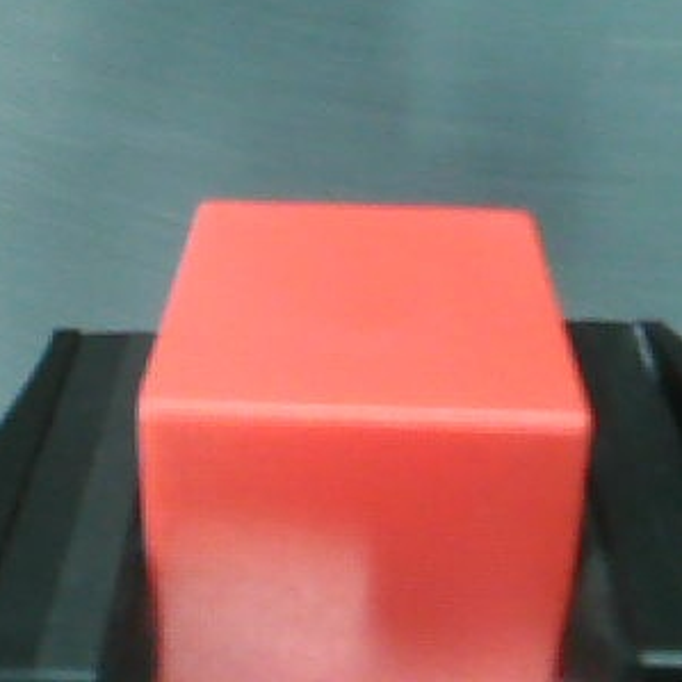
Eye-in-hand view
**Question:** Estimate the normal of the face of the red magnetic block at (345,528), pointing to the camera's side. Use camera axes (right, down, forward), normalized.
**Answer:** [0.00, 0.53, -0.85]

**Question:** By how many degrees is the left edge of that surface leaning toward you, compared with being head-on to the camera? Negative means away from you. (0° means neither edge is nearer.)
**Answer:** 0

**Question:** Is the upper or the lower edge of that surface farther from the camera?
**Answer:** Lower

